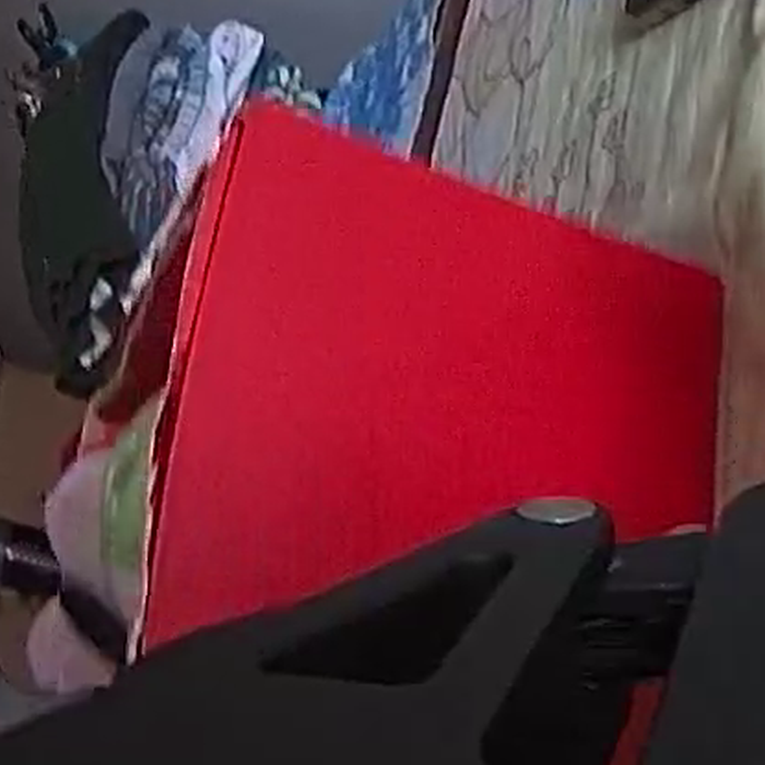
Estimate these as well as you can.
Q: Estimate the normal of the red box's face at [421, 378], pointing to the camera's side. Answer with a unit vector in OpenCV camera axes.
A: [0.33, -0.24, -0.91]
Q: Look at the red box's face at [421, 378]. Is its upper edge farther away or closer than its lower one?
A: farther away
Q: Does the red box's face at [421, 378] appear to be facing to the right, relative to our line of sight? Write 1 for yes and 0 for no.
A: 1
